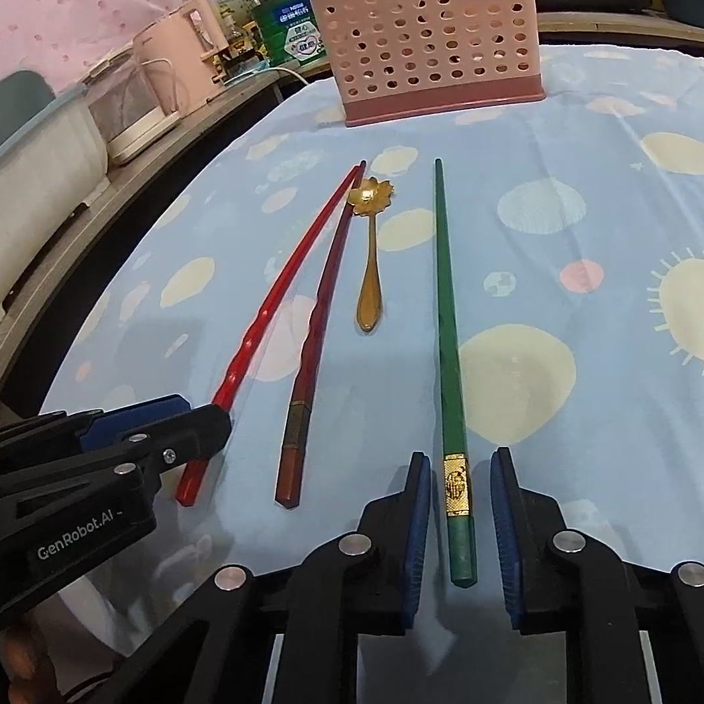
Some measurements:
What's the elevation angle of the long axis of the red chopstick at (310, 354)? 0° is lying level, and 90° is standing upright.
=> 1 degree
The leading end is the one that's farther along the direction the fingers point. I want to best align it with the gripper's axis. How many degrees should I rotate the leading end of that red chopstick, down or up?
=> Turn it 39 degrees down
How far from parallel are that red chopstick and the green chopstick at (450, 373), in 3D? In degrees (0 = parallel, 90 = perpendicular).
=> 1 degree
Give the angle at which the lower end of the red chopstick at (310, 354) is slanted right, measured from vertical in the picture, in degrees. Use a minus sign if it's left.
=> -12
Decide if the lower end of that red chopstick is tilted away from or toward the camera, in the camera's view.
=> Toward
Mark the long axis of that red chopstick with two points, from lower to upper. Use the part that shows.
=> (285, 507) and (350, 204)
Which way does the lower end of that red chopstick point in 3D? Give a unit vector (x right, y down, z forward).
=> [-0.12, 0.79, -0.60]
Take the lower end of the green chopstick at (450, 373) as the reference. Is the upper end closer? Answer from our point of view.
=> Nope
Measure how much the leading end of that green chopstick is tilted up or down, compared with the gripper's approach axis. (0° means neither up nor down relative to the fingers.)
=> 39 degrees up
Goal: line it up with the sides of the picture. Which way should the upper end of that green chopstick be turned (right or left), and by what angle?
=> Turn it 3 degrees right
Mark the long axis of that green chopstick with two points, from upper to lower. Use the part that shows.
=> (438, 159) and (464, 587)
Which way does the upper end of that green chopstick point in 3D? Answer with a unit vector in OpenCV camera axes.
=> [0.10, -0.78, 0.62]
